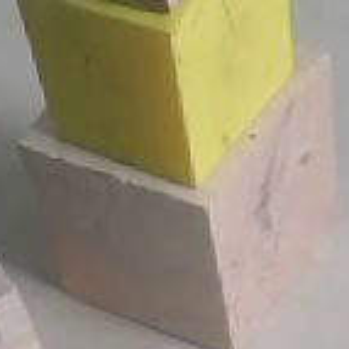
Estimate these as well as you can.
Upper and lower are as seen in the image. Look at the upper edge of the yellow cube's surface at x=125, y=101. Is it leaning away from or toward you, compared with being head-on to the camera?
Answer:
toward me
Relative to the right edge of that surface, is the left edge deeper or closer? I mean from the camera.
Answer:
deeper
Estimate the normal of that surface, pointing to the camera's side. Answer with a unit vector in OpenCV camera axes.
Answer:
x=-0.53, y=0.65, z=-0.55
